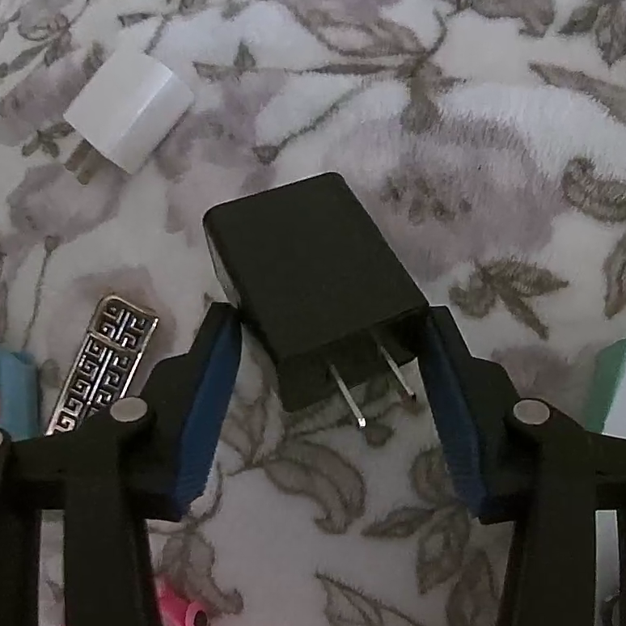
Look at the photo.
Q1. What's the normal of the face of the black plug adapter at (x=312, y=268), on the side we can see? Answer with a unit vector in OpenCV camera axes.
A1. [0.03, -0.51, -0.86]

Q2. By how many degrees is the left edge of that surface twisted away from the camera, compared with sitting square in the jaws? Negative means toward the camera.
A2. -2

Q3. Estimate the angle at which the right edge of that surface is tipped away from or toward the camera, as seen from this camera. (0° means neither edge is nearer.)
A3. away from the camera by 2°

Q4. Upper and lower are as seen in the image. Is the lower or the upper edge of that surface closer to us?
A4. the lower edge

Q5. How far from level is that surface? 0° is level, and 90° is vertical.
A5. 26°

